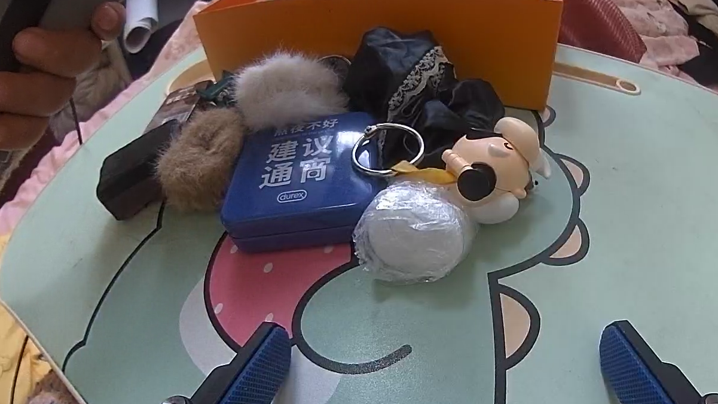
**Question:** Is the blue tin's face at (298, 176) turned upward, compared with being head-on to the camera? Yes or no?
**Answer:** Yes

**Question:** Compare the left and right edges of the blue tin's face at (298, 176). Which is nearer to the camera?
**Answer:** The right edge

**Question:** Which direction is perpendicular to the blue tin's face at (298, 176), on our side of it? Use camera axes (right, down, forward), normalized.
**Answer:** [-0.18, -0.65, -0.74]

